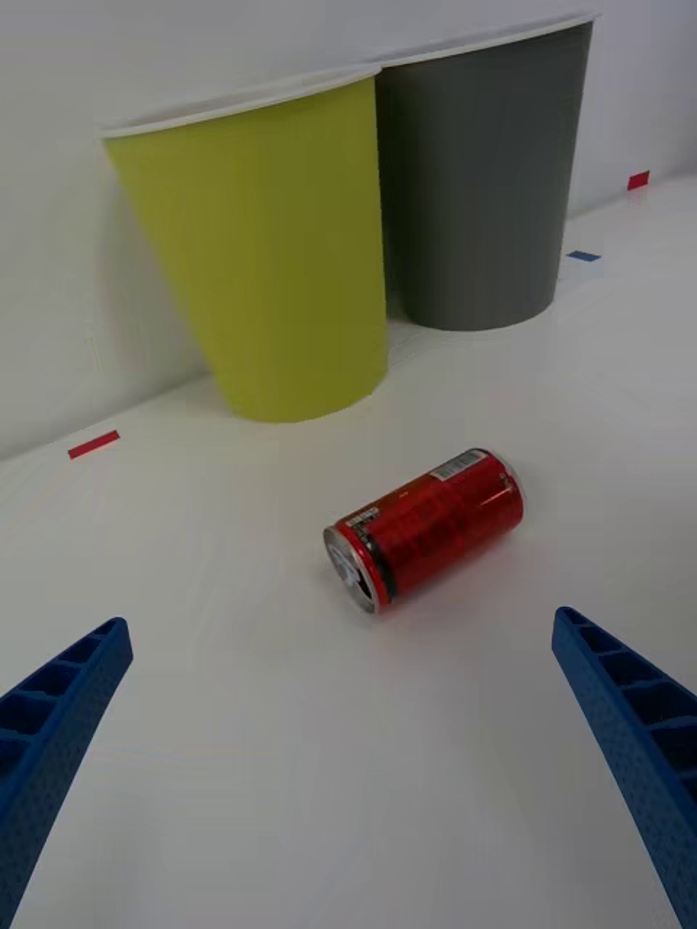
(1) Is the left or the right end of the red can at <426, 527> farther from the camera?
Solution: The right end.
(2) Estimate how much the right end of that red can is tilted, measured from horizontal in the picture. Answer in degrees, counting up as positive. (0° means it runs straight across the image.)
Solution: 32
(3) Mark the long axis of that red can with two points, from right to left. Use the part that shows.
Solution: <512, 472> and <342, 580>
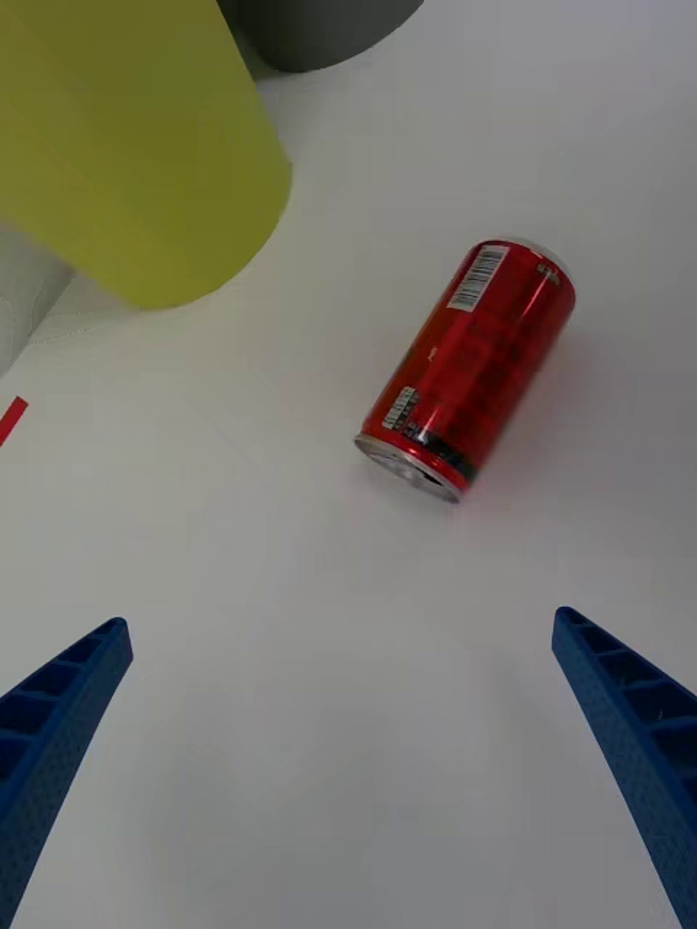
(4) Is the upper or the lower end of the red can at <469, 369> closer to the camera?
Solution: The lower end.
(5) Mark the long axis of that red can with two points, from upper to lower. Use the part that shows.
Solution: <542, 249> and <402, 477>
